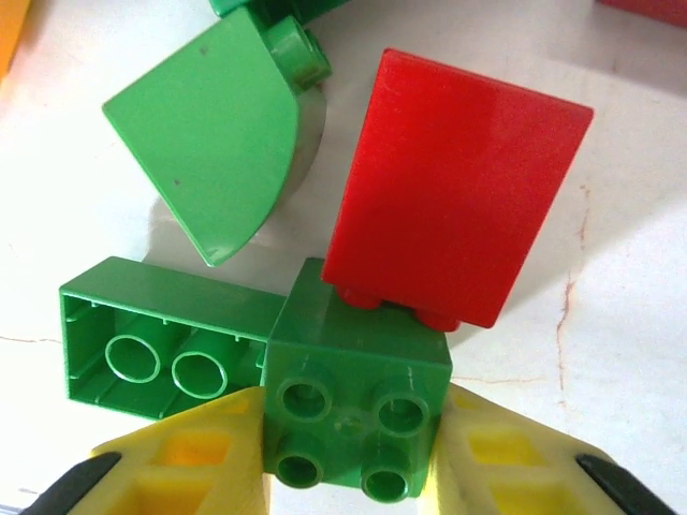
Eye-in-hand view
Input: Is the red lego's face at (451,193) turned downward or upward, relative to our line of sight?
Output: Downward.
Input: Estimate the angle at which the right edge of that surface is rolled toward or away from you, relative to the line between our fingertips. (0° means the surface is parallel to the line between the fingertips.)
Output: 6° toward me.
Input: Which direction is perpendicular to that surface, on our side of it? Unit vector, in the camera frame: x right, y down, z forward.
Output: [-0.12, 0.39, -0.91]
